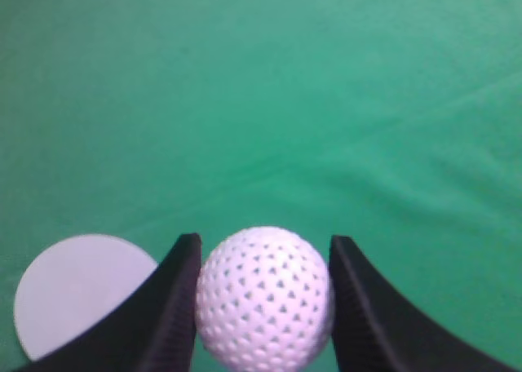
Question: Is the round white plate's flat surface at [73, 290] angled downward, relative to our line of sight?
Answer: Yes.

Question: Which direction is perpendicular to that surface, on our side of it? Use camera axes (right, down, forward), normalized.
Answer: x=-0.04, y=0.08, z=-1.00

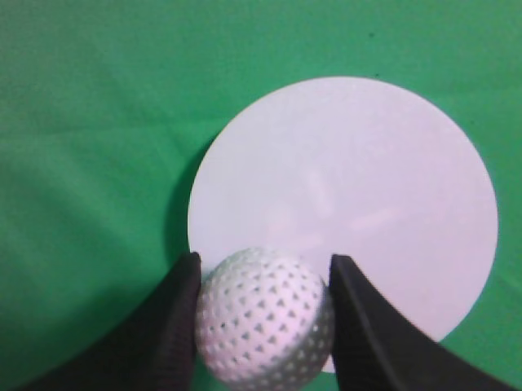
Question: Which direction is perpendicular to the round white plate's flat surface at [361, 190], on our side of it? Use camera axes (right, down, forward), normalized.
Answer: x=-0.18, y=0.18, z=-0.97

